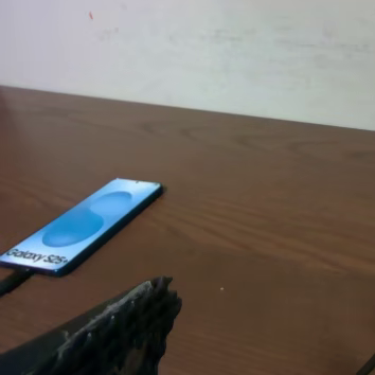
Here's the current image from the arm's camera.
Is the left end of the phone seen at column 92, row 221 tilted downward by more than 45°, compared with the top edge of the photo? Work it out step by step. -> Ends: left column 15, row 277; right column 153, row 176
Result: No
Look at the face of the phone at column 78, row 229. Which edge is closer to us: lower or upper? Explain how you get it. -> Normal (right, down, forward): (-0.21, -0.85, -0.49)
Result: Lower
